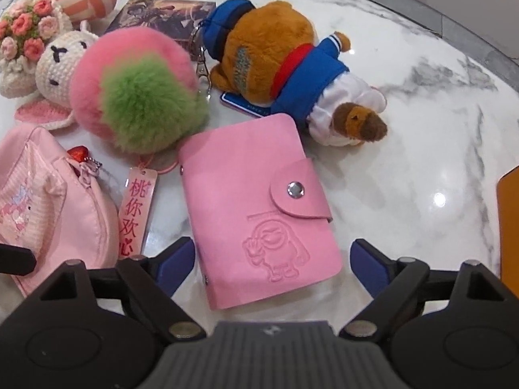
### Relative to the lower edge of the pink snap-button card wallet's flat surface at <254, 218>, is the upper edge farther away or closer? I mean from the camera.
Farther away

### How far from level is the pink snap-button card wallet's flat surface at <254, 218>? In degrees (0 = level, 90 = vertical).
6°

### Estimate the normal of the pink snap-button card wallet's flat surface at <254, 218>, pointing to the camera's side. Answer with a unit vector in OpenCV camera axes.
x=-0.02, y=-0.29, z=-0.96

